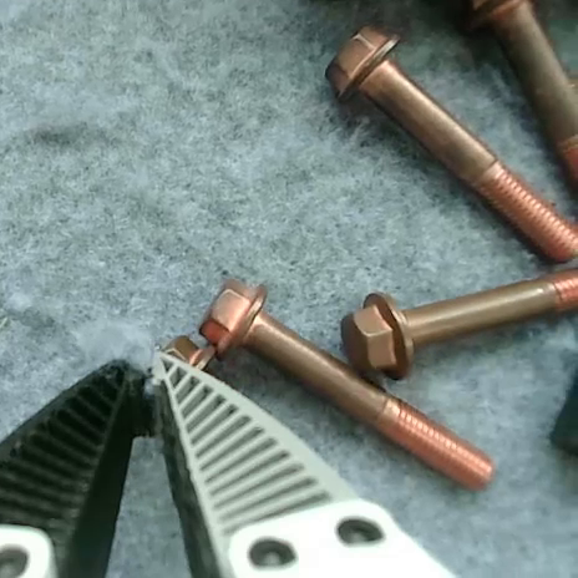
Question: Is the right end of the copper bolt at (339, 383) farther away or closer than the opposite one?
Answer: Farther away.

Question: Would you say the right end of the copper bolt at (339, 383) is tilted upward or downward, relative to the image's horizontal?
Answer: Down.

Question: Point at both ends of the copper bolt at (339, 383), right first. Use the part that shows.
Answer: (489, 481) and (213, 301)

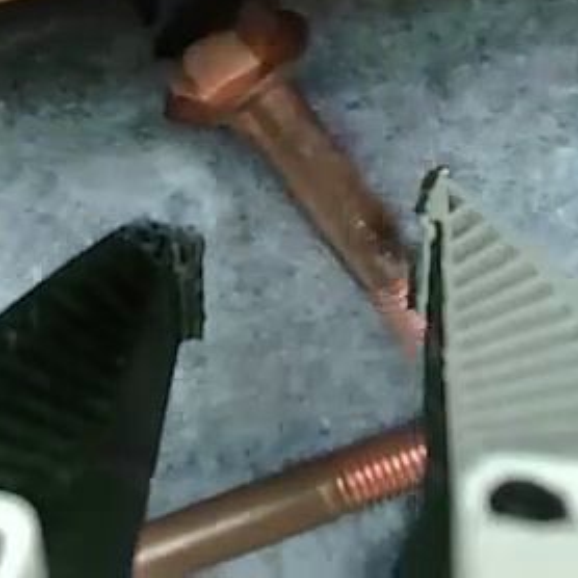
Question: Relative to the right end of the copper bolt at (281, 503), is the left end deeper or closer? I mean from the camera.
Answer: Deeper.

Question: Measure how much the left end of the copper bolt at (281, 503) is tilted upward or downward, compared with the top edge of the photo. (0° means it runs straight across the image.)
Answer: Down by 19 degrees.

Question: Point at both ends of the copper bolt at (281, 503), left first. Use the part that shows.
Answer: (130, 556) and (428, 452)

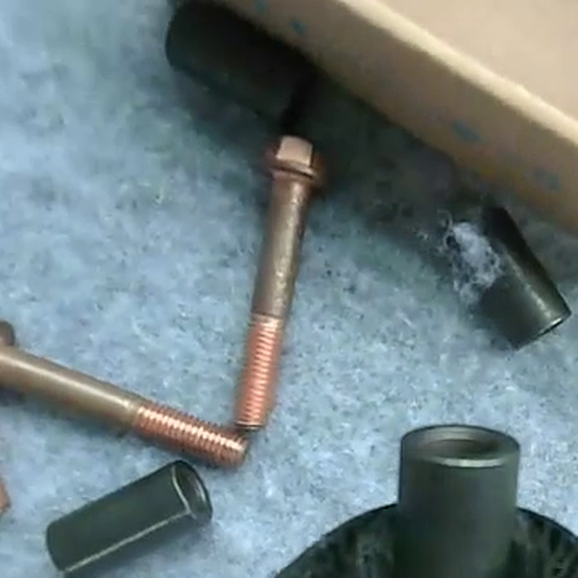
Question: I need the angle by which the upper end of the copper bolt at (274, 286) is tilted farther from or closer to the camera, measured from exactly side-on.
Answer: Farther by 1 degree.

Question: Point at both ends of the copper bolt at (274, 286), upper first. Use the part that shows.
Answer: (301, 138) and (248, 429)

